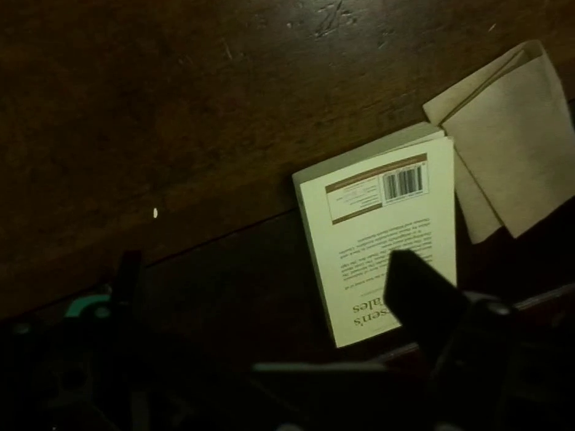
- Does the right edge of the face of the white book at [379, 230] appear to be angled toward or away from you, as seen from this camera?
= Away.
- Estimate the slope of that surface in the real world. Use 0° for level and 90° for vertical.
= 6 degrees.
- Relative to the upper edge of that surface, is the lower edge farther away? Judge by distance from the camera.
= Yes.
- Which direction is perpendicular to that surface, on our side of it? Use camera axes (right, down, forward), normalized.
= [0.30, 0.46, -0.84]
